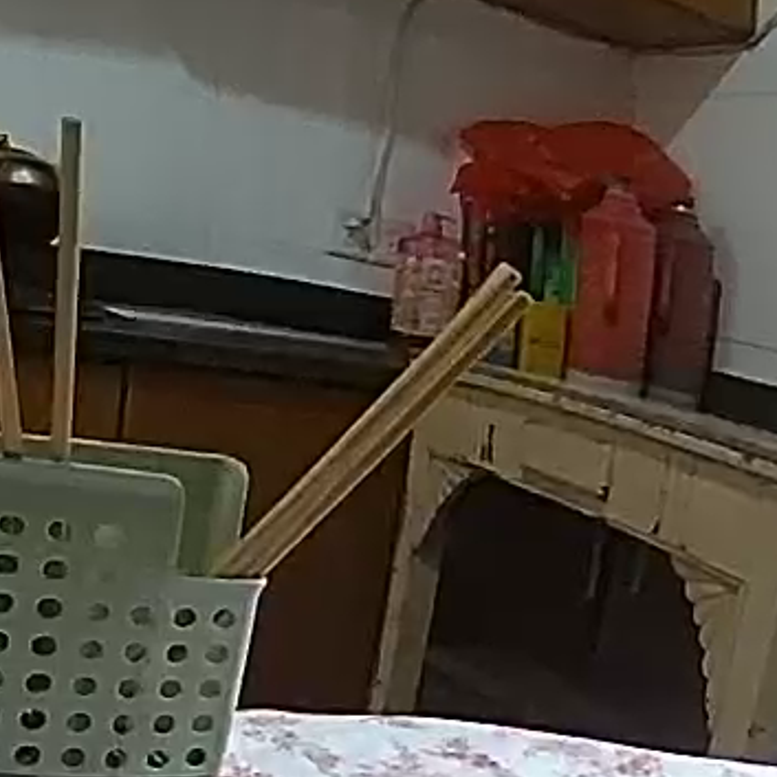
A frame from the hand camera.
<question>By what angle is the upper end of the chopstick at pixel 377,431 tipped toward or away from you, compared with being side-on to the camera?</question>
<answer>toward me by 7°</answer>
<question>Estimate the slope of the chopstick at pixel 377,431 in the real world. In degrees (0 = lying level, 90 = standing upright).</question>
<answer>57°</answer>
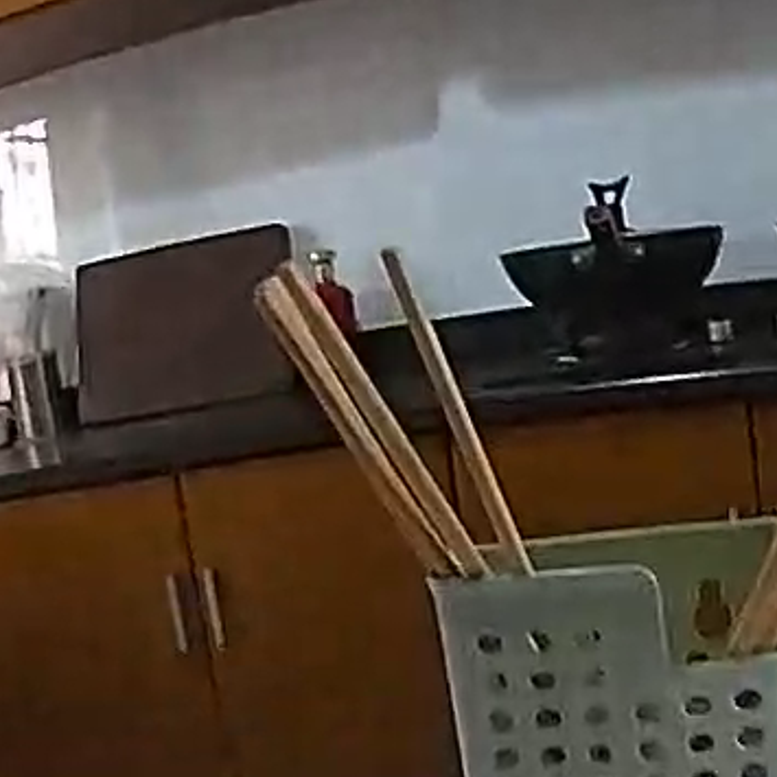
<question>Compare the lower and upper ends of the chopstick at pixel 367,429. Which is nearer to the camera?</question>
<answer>the upper end</answer>
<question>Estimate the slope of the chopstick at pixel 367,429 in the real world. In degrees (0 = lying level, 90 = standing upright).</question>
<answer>64°</answer>
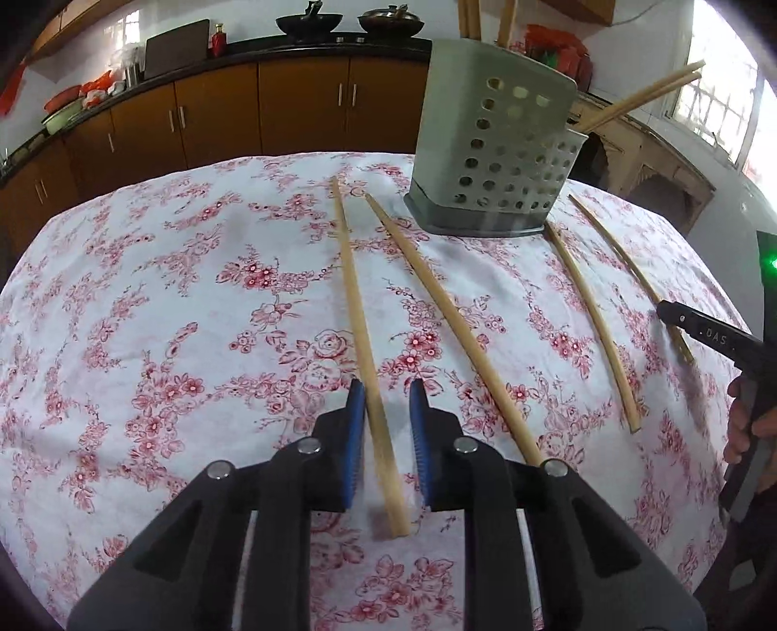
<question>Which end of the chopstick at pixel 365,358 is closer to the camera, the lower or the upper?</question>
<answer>the lower end</answer>
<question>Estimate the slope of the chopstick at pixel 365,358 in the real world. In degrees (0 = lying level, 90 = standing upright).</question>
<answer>0°</answer>
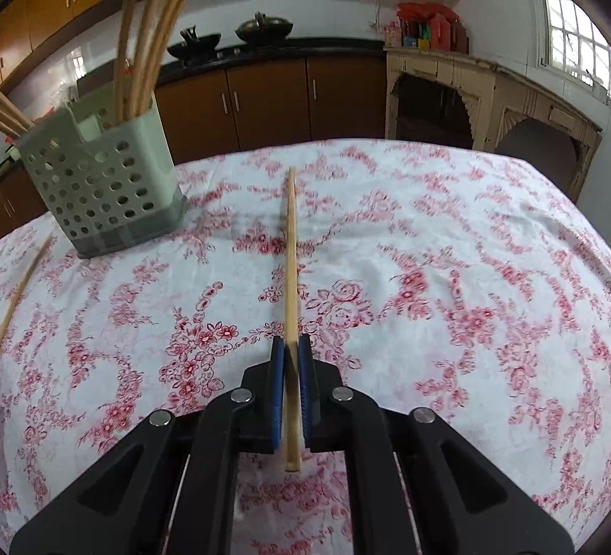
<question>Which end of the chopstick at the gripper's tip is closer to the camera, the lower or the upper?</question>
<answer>the lower end</answer>
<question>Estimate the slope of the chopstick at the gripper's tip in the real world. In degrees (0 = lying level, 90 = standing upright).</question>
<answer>1°</answer>
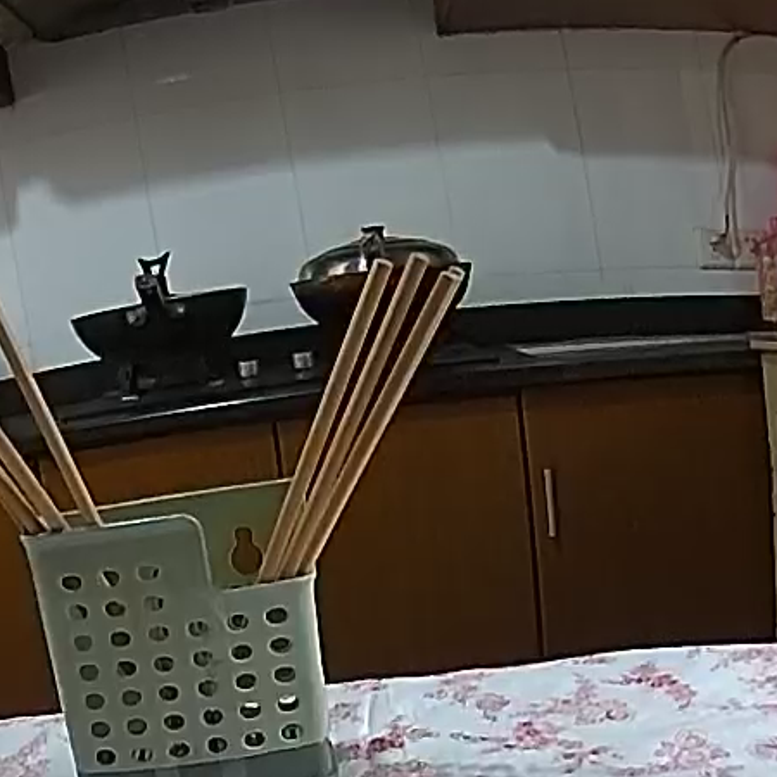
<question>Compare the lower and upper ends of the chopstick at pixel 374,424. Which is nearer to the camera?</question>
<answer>the upper end</answer>
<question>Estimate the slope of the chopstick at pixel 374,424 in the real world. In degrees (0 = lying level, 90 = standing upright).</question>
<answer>55°</answer>
